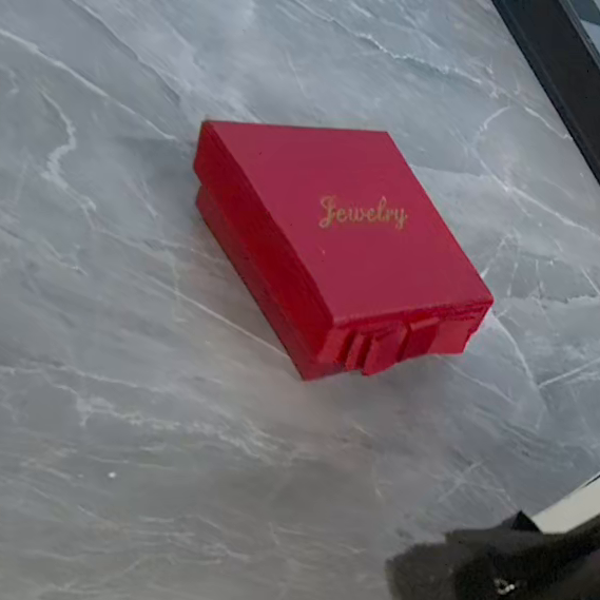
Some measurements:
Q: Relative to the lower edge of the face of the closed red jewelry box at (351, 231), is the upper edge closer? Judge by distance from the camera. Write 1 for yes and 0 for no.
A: 0
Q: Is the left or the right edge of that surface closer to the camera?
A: Left.
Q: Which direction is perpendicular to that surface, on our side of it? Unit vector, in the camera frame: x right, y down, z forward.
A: [0.32, -0.68, -0.66]
